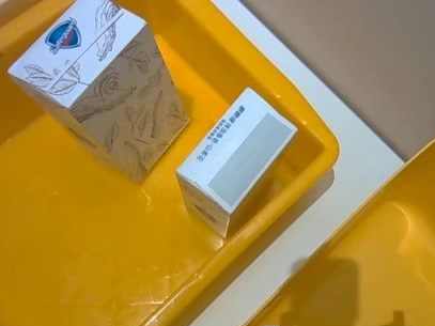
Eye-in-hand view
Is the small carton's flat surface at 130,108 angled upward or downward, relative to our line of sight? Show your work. Normal (right, down, forward): [0.79, 0.50, -0.35]
Result: downward
